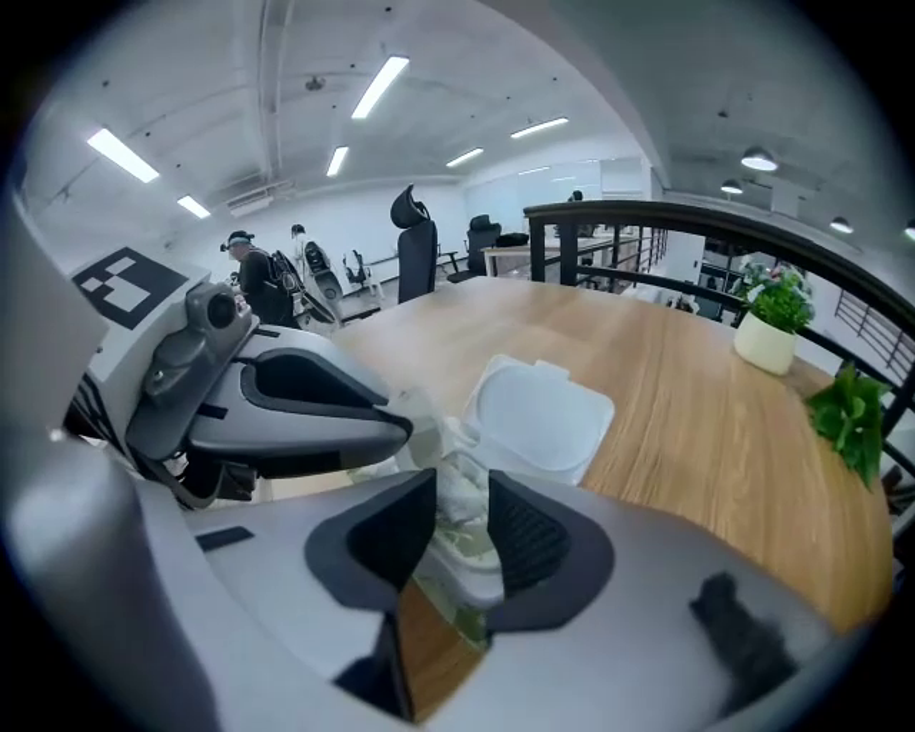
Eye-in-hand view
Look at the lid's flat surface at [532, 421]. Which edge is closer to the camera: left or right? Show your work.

Normal (right, down, forward): [-0.59, -0.30, -0.75]
Result: the right edge

